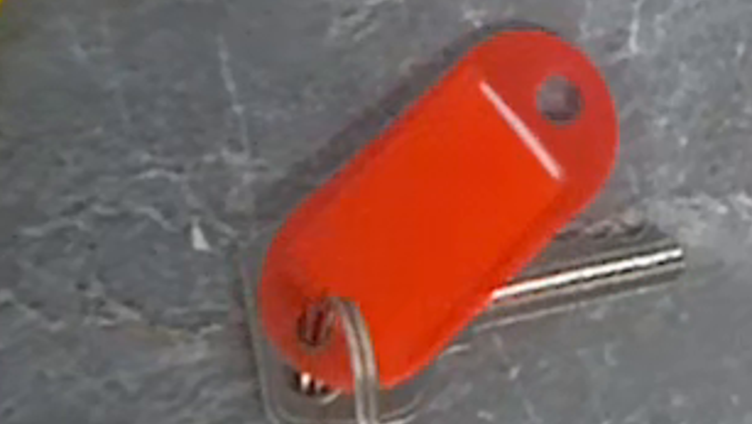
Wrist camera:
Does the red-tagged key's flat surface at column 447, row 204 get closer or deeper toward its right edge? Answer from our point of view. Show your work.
Normal (right, down, forward): x=0.16, y=-0.13, z=-0.98
Result: Deeper.
